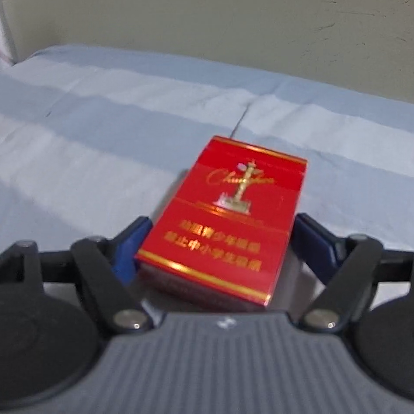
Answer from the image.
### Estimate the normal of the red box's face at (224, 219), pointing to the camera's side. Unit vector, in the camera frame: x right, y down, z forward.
[-0.03, -0.64, -0.77]

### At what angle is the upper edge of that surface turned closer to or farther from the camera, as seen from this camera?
Farther by 38°

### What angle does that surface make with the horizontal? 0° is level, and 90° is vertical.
3°

